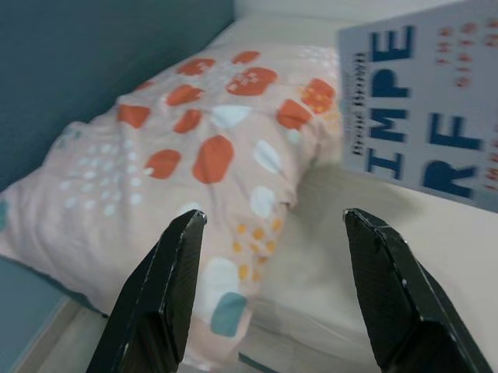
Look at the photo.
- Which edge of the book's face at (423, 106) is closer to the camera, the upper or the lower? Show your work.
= Normal (right, down, forward): [-0.84, 0.28, -0.47]
Result: Upper.
